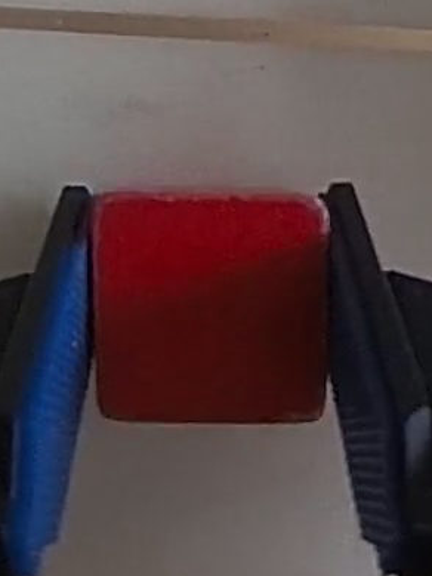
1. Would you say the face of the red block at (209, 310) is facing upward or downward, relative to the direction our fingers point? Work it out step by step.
Normal (right, down, forward): x=-0.01, y=0.26, z=-0.97
Fingers: x=-0.01, y=-0.56, z=0.83
Result: Up.
